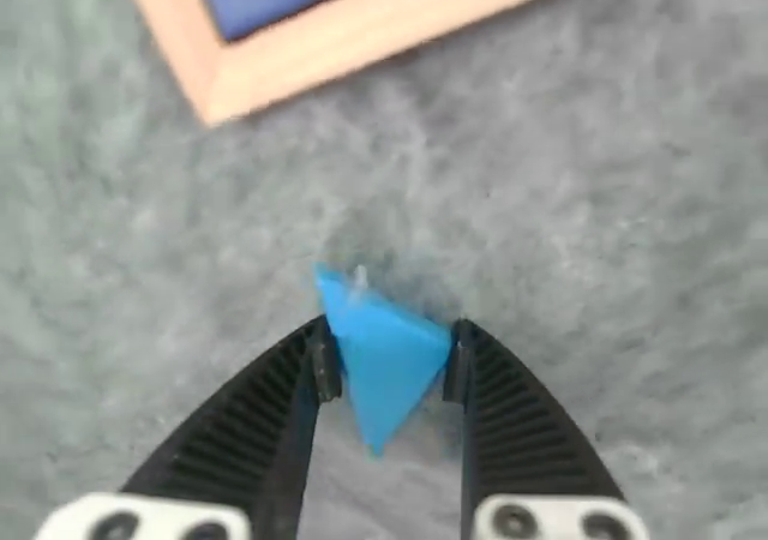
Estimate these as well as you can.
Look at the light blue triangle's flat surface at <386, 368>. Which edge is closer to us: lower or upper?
The upper edge
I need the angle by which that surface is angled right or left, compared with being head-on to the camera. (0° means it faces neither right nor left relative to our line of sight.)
7° left
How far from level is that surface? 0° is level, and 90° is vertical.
6°
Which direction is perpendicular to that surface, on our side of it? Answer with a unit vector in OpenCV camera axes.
[-0.10, 0.44, -0.89]
